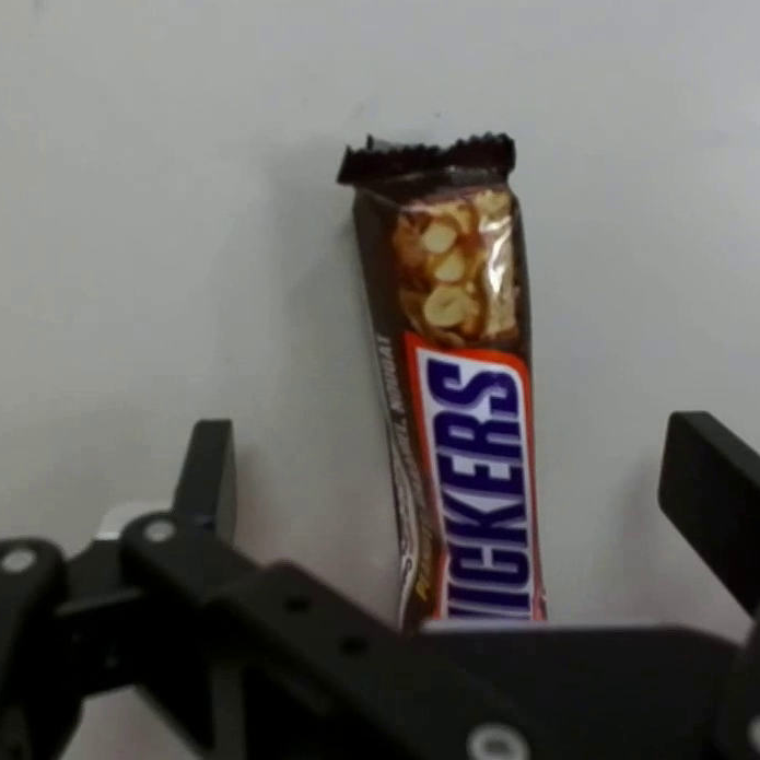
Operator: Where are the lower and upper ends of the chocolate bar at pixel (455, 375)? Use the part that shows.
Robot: (480, 627) and (431, 127)
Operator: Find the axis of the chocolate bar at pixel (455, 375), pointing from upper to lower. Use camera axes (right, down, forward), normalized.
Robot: x=0.11, y=0.96, z=0.25
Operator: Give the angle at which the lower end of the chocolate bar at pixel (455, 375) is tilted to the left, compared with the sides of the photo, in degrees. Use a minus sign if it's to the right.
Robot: -6
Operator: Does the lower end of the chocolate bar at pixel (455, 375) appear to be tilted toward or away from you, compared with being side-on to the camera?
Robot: away
